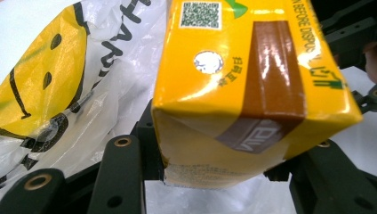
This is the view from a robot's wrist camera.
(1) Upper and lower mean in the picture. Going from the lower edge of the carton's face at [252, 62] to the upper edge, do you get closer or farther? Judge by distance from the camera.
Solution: Farther
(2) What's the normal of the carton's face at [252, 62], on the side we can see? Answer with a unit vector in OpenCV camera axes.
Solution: x=0.03, y=-0.41, z=-0.91
